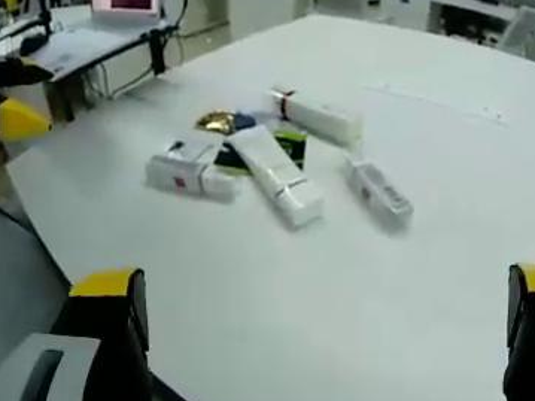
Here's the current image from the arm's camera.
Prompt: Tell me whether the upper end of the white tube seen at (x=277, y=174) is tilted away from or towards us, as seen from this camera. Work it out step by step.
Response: Ends: upper (x=242, y=127); lower (x=313, y=220)
Axis, lower to upper (right, down, forward): (-0.38, -0.58, 0.72)
Result: away from us

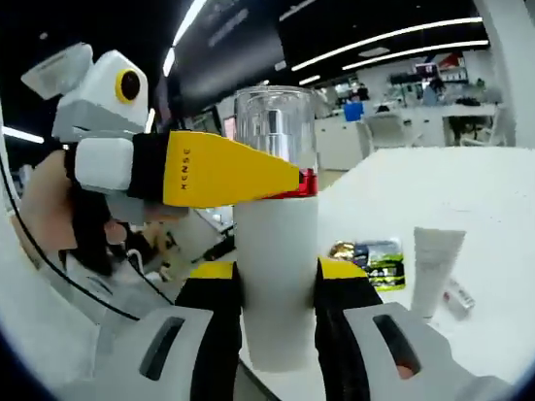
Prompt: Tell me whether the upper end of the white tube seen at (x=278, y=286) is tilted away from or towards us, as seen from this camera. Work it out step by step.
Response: Ends: upper (x=276, y=198); lower (x=280, y=371)
Axis, lower to upper (right, down, forward): (-0.02, -0.99, -0.14)
Result: towards us

